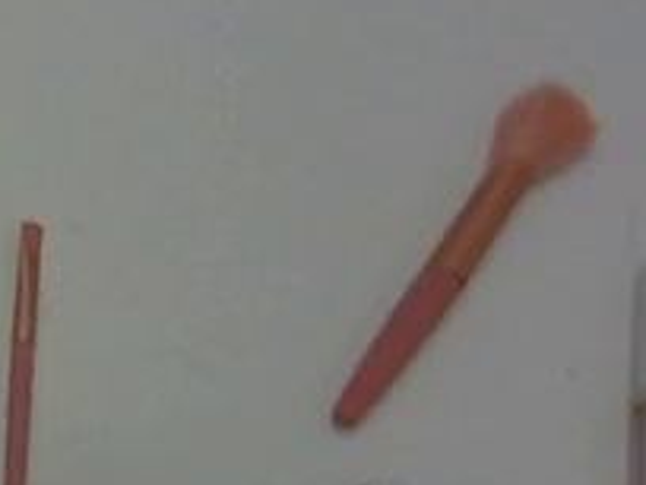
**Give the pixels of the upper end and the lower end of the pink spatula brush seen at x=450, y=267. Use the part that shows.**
x=573, y=89 and x=341, y=426

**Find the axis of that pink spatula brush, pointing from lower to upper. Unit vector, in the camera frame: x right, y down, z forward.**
[0.43, -0.69, 0.58]

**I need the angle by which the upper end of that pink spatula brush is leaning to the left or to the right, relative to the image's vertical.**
35° to the right

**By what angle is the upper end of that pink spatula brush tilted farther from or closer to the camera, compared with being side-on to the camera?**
37° farther from the camera

